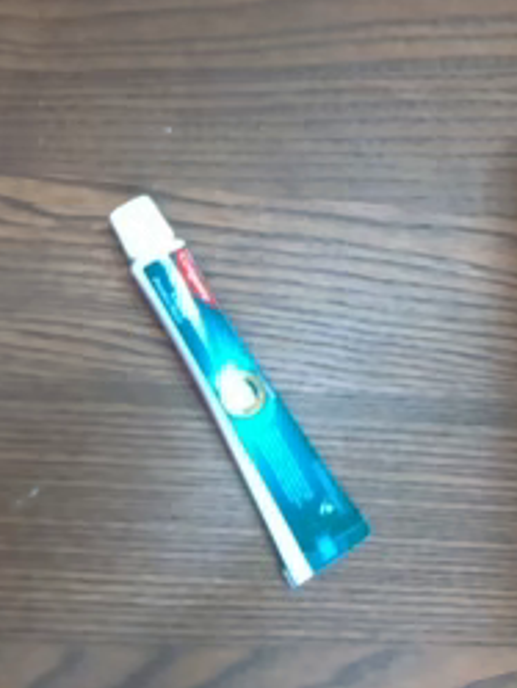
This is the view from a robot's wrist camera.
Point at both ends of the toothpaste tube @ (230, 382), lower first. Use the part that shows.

(335, 562) and (126, 203)

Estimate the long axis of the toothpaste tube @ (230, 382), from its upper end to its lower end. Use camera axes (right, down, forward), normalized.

[0.50, 0.86, 0.08]

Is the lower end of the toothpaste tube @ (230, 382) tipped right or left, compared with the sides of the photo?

right

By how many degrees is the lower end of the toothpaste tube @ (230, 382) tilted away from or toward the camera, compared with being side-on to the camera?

6 deg away

